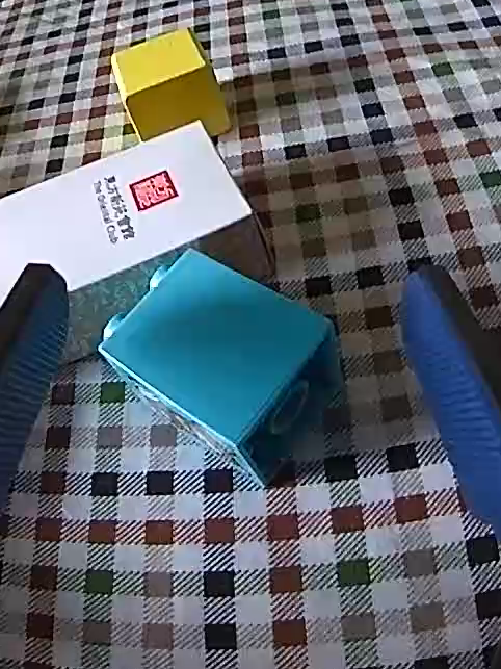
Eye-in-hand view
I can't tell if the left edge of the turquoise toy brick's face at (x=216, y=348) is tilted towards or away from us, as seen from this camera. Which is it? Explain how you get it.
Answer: Normal (right, down, forward): x=-0.19, y=-0.46, z=-0.87
Result: Away
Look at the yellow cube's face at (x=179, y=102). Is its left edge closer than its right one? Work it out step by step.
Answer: Normal (right, down, forward): x=0.32, y=0.74, z=-0.60
Result: Yes
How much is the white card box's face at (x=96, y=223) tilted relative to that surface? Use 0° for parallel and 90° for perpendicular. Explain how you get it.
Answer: Normal (right, down, forward): x=-0.17, y=-0.45, z=-0.88
Other normal: x=0.32, y=0.74, z=-0.60
Result: 82°
